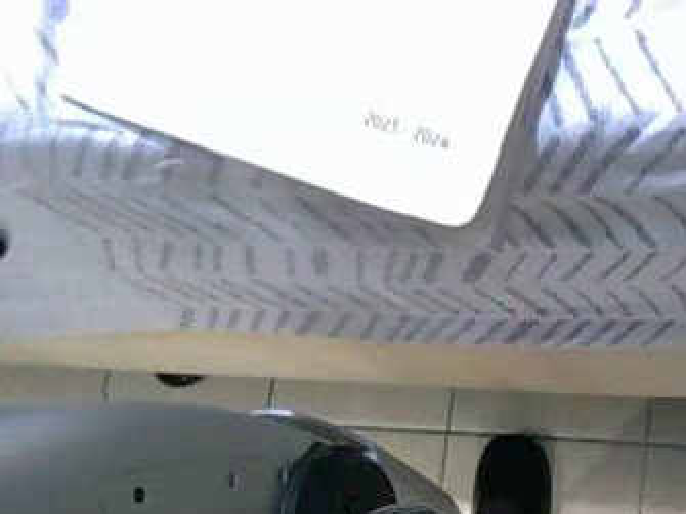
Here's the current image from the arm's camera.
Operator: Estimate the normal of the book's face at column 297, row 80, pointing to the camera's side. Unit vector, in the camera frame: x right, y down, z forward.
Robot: x=-0.51, y=0.05, z=-0.86
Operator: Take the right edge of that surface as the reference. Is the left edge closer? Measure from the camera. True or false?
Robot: false
